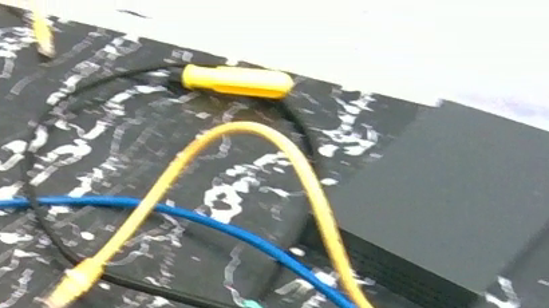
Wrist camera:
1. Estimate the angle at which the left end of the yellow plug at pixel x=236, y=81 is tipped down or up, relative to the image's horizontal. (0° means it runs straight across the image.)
up by 6 deg
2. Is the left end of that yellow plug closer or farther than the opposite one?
farther
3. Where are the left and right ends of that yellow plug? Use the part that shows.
x=182, y=75 and x=292, y=87
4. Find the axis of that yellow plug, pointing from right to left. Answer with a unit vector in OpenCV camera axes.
(-0.97, -0.22, 0.11)
